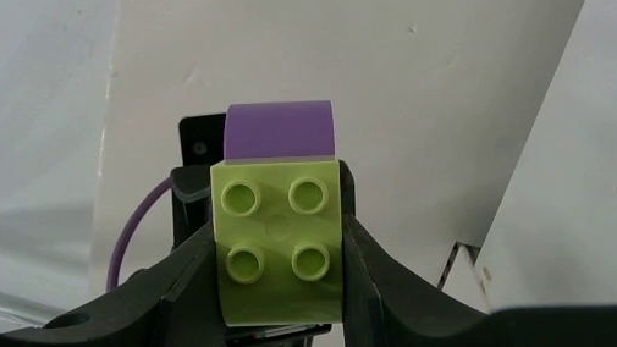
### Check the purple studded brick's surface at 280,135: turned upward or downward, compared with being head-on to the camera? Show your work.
Normal (right, down, forward): [0.01, -0.49, -0.87]
Result: Up.

